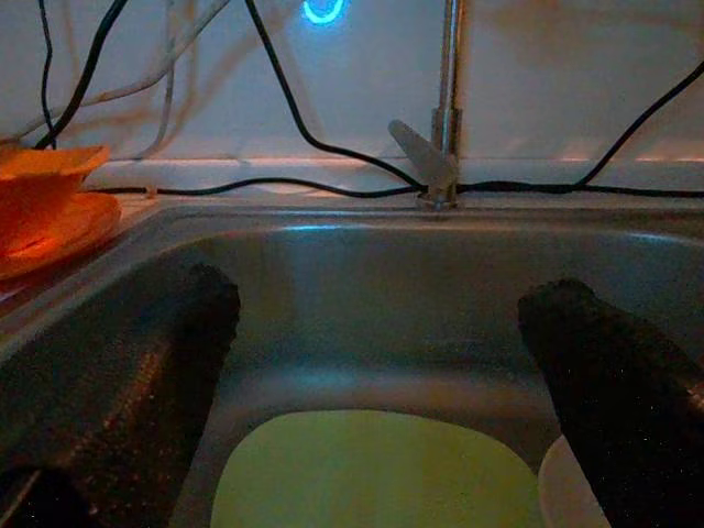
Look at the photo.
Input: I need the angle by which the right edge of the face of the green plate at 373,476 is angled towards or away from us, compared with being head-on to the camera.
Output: Away from us by 3°
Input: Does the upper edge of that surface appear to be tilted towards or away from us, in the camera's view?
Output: Away from us
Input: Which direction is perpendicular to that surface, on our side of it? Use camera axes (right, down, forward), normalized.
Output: (0.02, -0.92, -0.40)
